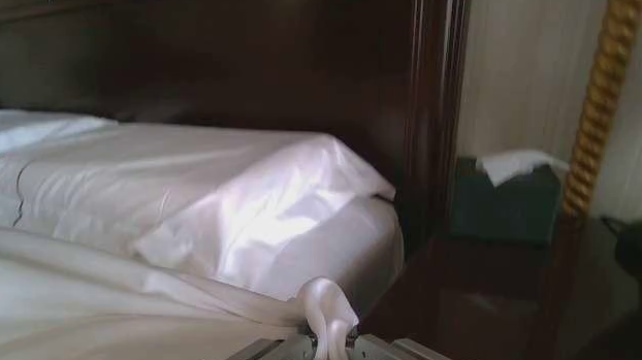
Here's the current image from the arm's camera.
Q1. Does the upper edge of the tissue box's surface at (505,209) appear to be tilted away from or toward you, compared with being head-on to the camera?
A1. toward

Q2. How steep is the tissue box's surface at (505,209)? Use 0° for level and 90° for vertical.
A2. 89°

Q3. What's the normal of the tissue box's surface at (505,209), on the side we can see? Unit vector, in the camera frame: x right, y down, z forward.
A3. [-0.28, 0.32, -0.91]

